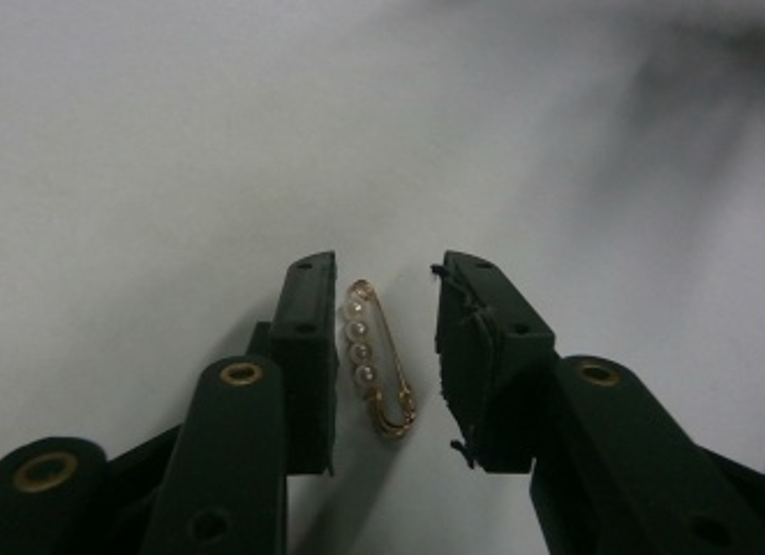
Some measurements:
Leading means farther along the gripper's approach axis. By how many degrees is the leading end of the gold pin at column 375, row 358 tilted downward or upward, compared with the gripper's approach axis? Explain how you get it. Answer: Ends: upper column 353, row 281; lower column 398, row 438
Axis, lower to upper (right, down, forward): [-0.27, -0.87, 0.41]
Fingers: [-0.08, -0.30, 0.95]
Result: 46 degrees up.
